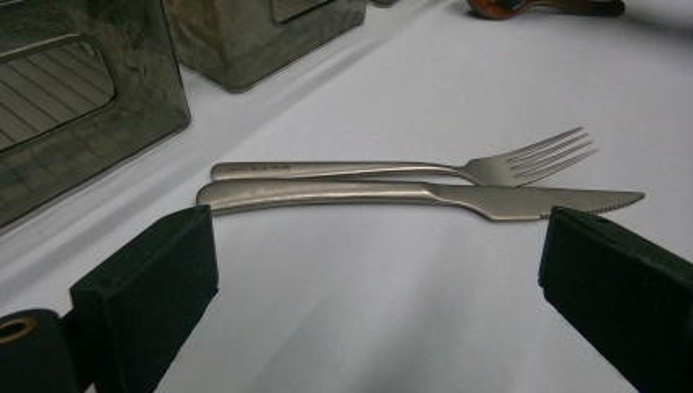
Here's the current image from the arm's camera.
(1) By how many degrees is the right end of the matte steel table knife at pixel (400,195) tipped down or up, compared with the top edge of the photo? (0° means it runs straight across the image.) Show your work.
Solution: Ends: right (642,203); left (197,189)
Result: 2 degrees down.
